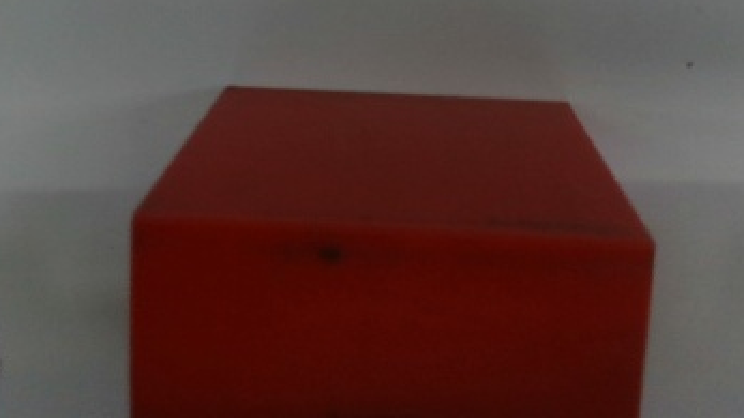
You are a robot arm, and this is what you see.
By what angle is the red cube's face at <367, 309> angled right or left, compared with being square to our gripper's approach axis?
Left by 1 degree.
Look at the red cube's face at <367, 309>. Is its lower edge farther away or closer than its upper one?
Farther away.
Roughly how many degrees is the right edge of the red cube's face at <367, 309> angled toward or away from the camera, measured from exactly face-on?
0 degrees.
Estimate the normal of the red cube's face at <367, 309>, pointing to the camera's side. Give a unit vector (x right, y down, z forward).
(0.00, 0.34, -0.94)
